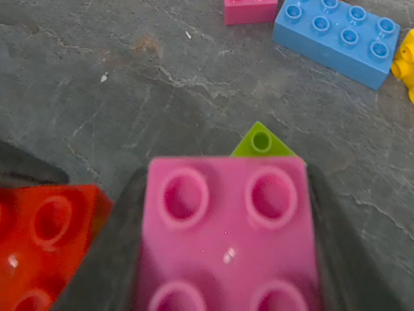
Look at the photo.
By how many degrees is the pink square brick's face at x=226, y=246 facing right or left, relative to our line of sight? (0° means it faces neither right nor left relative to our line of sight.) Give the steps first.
Normal (right, down, forward): (-0.06, -0.17, -0.98)
Result: 1 degree left.
